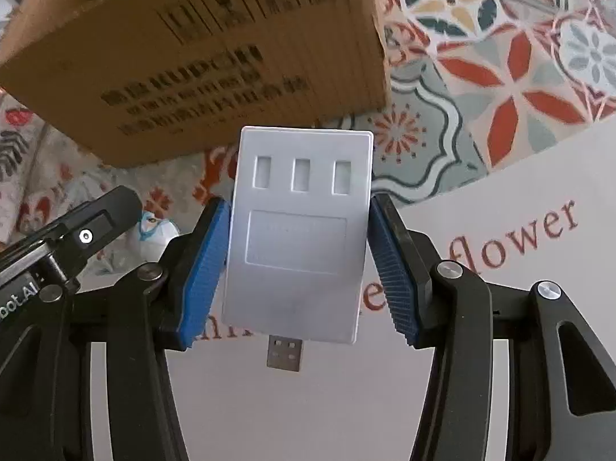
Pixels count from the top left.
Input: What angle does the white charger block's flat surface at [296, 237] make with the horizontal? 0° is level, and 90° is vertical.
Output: 17 degrees
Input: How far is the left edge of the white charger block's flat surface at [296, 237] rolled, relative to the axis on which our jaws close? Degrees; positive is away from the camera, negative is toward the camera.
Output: 8
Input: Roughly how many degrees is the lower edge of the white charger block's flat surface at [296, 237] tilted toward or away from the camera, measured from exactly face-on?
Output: away from the camera by 3 degrees
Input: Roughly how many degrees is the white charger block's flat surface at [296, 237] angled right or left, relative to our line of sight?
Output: left by 8 degrees
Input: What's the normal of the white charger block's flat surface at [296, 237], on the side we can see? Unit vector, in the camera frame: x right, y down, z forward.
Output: [-0.11, 0.03, -0.99]
